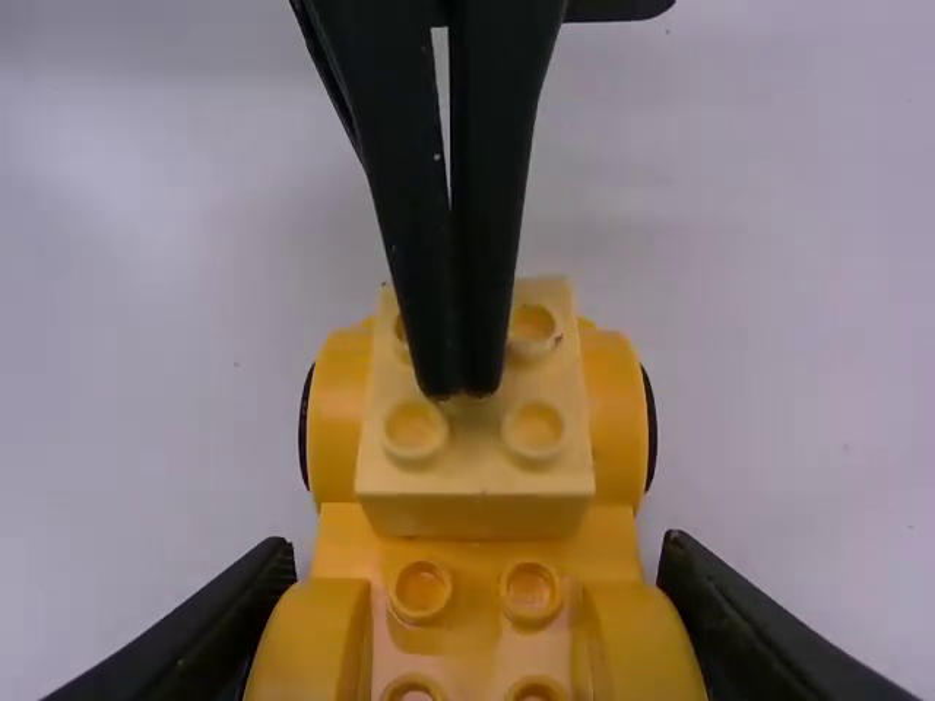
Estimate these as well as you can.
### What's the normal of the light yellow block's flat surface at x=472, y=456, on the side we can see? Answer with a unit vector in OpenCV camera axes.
x=-0.03, y=-0.51, z=-0.86

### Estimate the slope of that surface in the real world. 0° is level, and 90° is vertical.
7°

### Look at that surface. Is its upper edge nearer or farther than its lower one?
farther

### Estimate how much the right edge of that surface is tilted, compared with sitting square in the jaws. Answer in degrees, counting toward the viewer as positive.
1

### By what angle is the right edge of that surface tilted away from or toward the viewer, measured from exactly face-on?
2° toward the viewer

